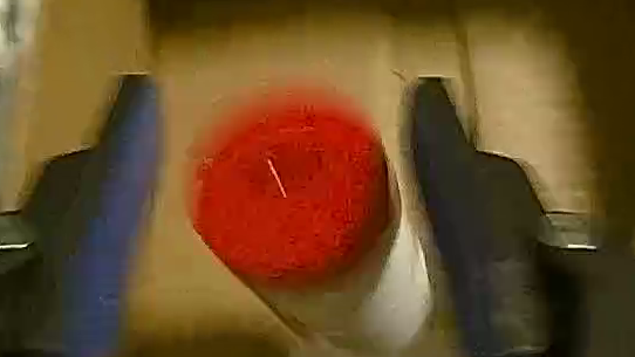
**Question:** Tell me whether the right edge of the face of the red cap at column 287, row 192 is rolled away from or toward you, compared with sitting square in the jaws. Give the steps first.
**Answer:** Normal (right, down, forward): (-0.12, -0.26, -0.96)
Line between the fingertips: (1.00, -0.01, 0.07)
Result: Toward me

